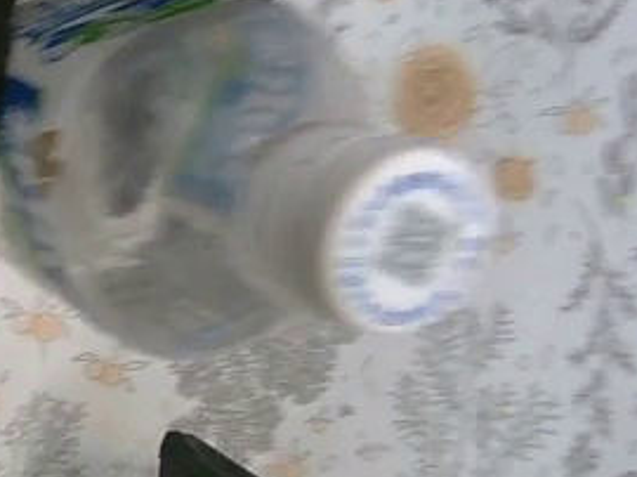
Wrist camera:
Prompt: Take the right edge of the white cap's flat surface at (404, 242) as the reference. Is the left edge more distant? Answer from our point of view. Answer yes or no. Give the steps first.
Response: Normal (right, down, forward): (0.54, 0.18, -0.82)
Result: No

